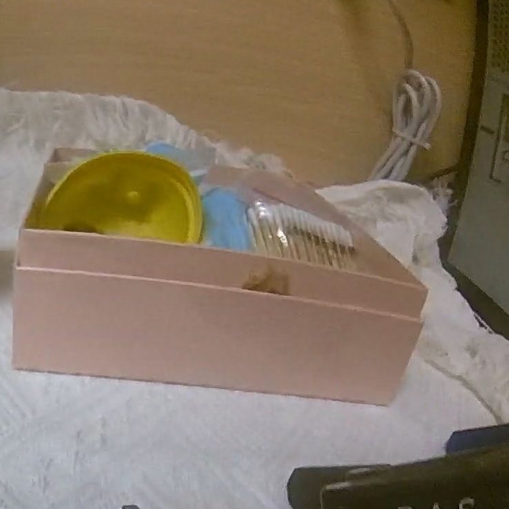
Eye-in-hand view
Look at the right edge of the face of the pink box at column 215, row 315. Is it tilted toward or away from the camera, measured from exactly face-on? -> Away from the camera
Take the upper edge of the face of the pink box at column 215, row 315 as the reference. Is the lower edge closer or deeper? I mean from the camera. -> Deeper
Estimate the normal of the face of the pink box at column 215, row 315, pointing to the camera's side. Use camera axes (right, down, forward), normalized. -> x=0.27, y=0.35, z=-0.90
